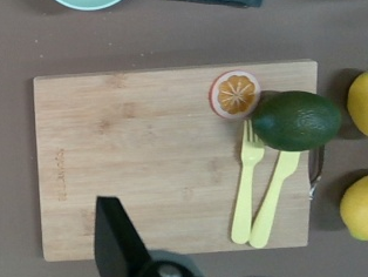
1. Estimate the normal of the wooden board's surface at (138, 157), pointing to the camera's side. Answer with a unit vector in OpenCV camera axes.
(0.34, 0.36, -0.87)
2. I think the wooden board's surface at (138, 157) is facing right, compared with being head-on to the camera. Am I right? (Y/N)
Y
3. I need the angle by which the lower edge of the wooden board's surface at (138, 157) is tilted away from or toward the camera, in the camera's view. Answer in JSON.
{"direction": "away", "degrees": 24}
